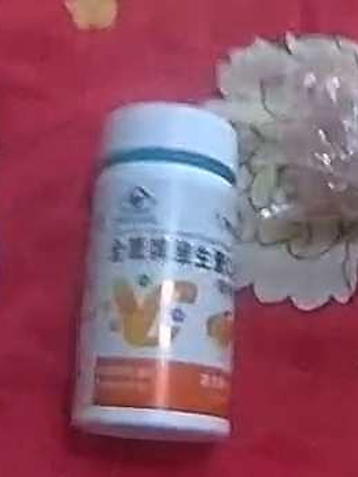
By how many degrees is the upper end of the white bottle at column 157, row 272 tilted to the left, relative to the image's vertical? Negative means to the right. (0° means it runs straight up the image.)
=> -5
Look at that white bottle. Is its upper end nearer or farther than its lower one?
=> farther
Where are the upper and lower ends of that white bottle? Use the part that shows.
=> column 174, row 102 and column 143, row 441
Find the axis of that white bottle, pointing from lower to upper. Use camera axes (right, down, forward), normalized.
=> (0.09, -0.94, 0.32)
